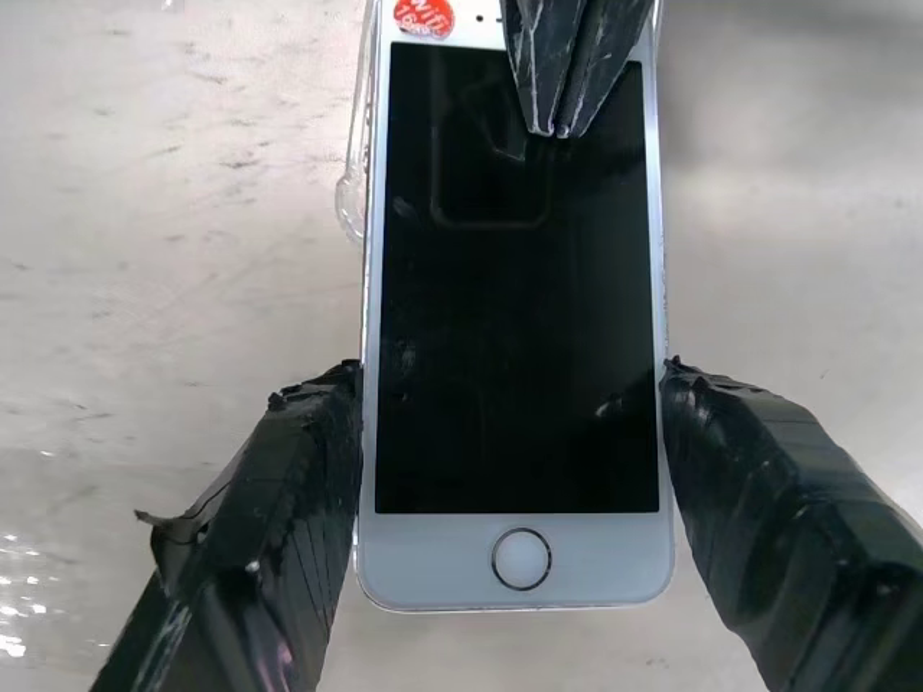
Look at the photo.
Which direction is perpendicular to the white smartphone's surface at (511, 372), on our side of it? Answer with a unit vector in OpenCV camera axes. [0.07, -0.16, -0.99]
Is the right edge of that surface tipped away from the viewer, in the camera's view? Yes.
